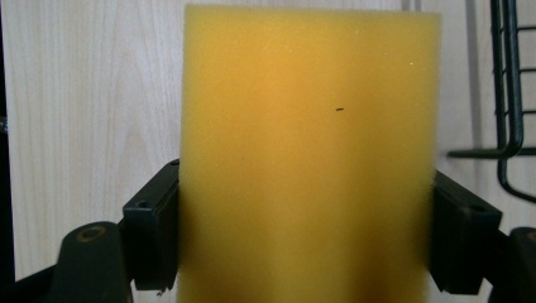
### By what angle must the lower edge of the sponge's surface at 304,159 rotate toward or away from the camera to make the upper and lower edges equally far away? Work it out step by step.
Normal (right, down, forward): x=0.03, y=0.09, z=-1.00
Result: turn it 7 degrees toward the camera

